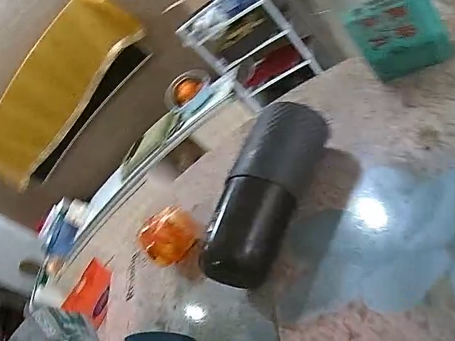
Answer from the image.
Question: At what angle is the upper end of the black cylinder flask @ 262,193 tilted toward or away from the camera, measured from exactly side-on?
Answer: away from the camera by 25°

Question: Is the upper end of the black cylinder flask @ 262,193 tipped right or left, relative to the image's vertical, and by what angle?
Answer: right by 21°

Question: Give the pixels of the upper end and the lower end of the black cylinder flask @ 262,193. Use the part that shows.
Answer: 301,103 and 231,287

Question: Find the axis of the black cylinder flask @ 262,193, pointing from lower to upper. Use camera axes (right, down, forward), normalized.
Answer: [0.31, -0.85, 0.42]

